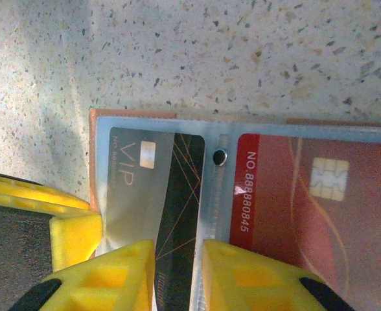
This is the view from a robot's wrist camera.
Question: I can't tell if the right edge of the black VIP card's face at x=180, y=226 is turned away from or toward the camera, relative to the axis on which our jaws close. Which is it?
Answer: toward the camera

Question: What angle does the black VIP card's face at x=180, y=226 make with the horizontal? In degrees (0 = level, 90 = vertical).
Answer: 4°

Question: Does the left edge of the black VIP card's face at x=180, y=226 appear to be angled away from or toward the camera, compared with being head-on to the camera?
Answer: away from the camera

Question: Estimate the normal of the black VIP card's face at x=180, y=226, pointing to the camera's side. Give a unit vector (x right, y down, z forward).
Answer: x=-0.50, y=0.03, z=-0.86

